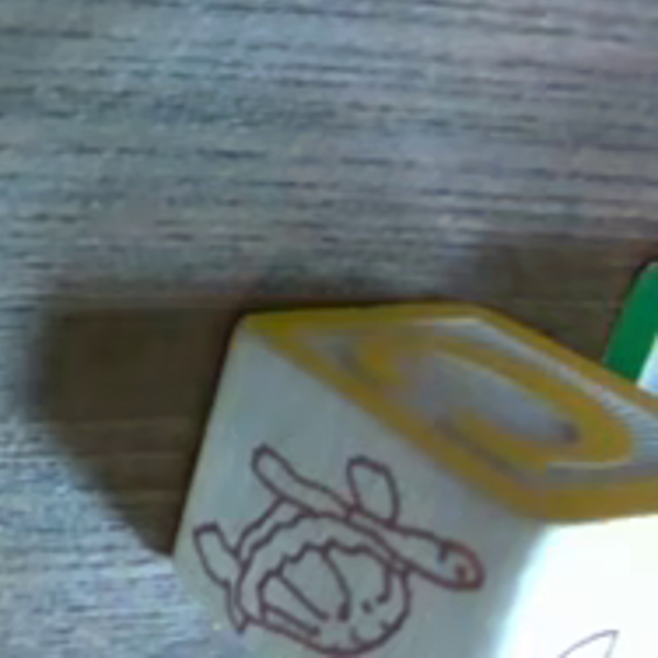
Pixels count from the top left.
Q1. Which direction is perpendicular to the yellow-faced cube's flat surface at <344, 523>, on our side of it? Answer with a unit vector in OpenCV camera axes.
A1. x=-0.68, y=0.10, z=-0.73

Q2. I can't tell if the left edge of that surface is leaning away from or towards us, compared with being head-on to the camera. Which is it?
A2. Away from us

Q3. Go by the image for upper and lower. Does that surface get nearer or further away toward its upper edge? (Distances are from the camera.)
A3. Nearer

